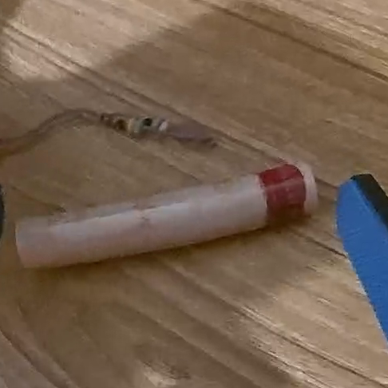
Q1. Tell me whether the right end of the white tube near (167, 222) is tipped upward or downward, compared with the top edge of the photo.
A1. Up.

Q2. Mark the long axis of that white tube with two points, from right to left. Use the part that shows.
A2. (316, 186) and (16, 247)

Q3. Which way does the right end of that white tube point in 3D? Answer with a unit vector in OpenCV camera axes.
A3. (0.98, -0.21, 0.02)

